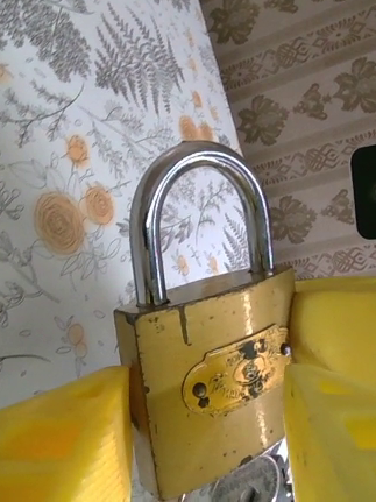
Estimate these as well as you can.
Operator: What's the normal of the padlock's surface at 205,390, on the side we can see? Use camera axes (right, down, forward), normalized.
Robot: [0.54, 0.05, -0.84]
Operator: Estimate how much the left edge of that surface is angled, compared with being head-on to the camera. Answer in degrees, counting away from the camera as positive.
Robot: -37
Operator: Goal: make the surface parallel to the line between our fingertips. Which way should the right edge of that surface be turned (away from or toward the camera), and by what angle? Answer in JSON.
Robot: {"turn": "toward", "degrees": 36}
